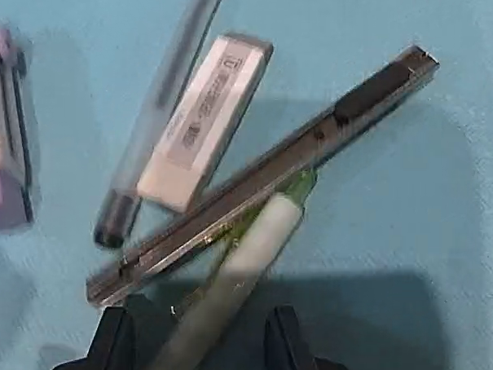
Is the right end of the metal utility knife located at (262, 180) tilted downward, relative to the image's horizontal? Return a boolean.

false

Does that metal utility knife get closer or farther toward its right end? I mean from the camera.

farther

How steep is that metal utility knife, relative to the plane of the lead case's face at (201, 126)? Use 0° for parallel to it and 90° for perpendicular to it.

1 deg

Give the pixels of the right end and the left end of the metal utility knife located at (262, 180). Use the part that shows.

(431, 54) and (89, 303)

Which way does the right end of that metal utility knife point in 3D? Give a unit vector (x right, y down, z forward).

(0.79, -0.57, 0.23)

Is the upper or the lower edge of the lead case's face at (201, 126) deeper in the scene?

upper

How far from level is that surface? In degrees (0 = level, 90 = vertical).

2 deg

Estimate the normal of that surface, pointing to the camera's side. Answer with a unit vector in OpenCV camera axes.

(0.02, -0.36, -0.93)

